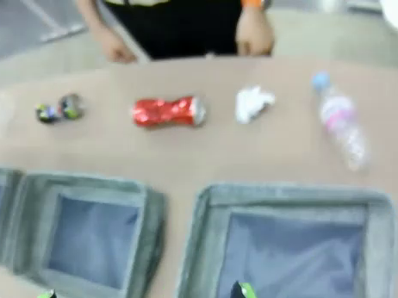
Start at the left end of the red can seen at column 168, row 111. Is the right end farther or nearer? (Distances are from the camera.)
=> Nearer
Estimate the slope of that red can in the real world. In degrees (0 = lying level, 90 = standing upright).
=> 1°
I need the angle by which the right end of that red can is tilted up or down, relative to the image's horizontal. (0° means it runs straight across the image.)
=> Up by 1°
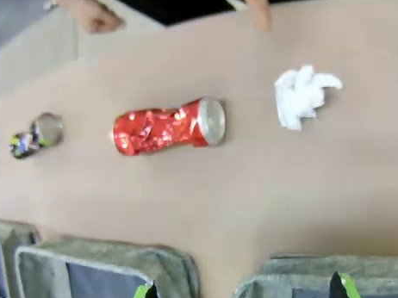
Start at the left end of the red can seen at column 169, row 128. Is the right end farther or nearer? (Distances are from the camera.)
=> Nearer
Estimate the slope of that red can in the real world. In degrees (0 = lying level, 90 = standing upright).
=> 0°
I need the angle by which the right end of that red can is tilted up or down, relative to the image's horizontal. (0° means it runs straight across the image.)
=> Up by 8°
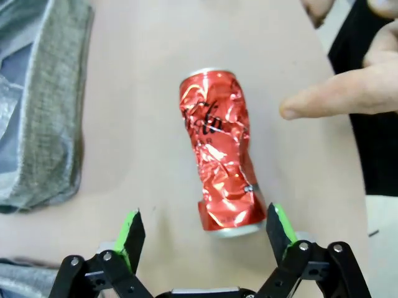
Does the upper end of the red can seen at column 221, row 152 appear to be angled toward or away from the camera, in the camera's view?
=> Away
